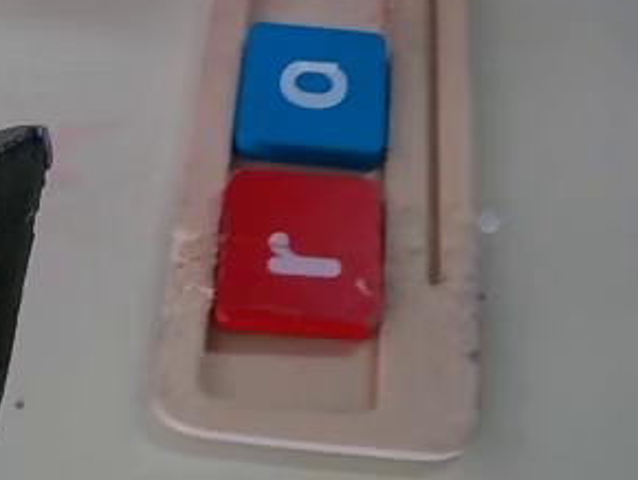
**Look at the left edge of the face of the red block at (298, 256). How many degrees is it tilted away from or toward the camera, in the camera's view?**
Toward the camera by 5°

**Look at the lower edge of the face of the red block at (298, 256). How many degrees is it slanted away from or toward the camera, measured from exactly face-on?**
Toward the camera by 21°

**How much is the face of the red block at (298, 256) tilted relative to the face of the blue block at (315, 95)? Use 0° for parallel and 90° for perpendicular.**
2°

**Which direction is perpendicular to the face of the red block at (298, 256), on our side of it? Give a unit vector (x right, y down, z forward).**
(0.10, -0.37, -0.92)

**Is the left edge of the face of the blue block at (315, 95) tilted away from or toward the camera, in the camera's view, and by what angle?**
Toward the camera by 5°

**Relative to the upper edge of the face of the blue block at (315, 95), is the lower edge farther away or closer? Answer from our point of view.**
Closer

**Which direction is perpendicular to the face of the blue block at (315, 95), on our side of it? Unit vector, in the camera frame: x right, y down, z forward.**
(0.08, -0.37, -0.93)

